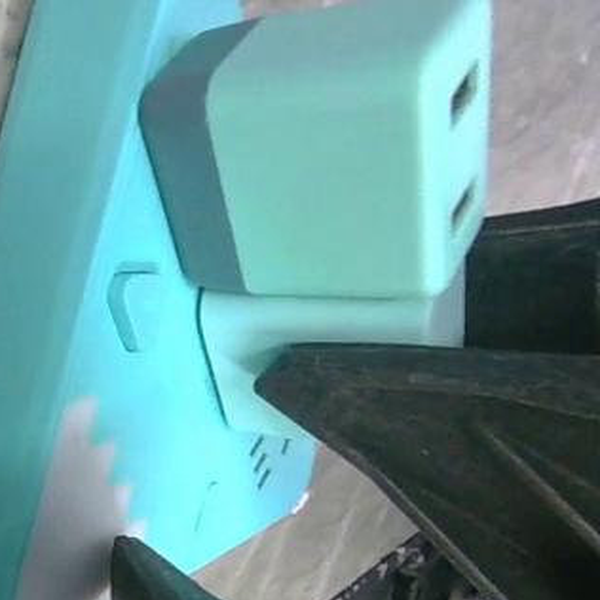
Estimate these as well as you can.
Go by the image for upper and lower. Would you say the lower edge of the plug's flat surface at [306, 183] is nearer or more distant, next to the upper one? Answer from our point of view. more distant
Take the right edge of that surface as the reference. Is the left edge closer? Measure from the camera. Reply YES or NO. NO
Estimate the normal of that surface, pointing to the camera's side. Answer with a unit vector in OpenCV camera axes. x=-0.30, y=0.60, z=-0.74
